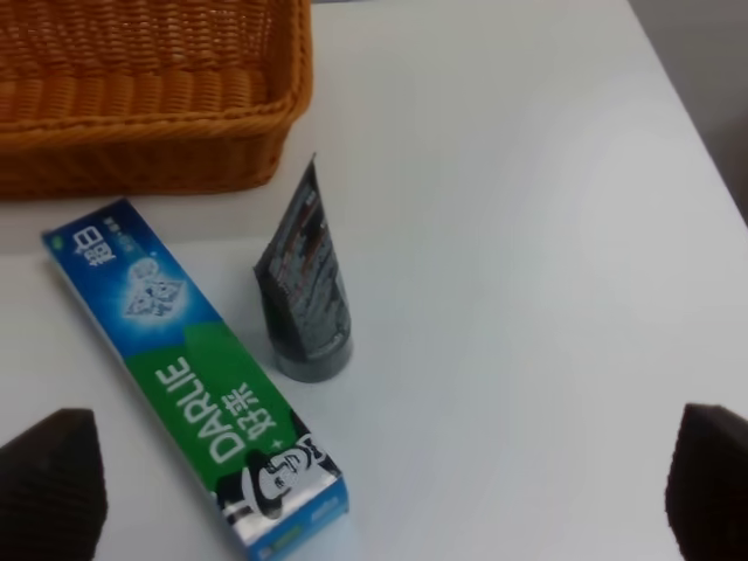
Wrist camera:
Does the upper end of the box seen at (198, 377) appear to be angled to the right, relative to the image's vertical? No
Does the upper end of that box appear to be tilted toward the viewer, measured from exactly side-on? No
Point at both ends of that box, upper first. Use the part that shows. (81, 212) and (311, 540)
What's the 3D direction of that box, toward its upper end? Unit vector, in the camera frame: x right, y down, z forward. [-0.61, -0.63, 0.48]
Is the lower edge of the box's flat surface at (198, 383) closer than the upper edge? Yes
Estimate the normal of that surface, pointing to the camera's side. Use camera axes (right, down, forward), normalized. [0.00, -0.60, -0.80]
